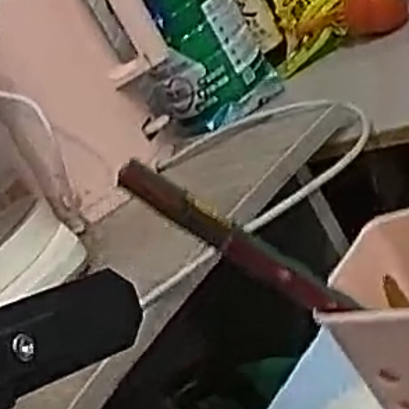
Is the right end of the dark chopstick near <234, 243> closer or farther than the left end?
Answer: farther
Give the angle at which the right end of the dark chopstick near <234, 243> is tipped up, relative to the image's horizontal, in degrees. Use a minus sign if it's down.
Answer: -33
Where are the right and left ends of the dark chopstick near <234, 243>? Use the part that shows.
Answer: <351, 317> and <120, 168>
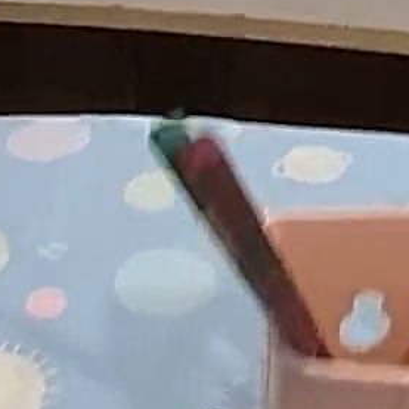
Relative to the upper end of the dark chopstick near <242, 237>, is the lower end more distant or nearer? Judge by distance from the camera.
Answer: more distant
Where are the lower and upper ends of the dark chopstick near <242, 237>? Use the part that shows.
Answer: <315, 358> and <170, 116>
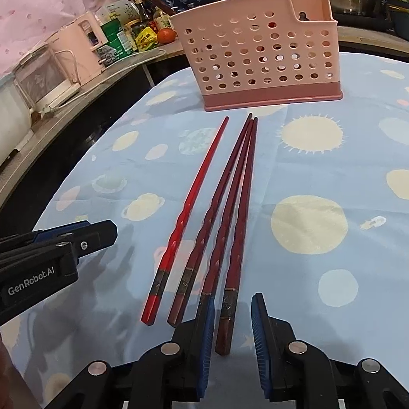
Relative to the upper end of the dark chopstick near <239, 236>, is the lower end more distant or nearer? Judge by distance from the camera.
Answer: nearer
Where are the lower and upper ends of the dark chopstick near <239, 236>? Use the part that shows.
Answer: <221, 355> and <256, 117>
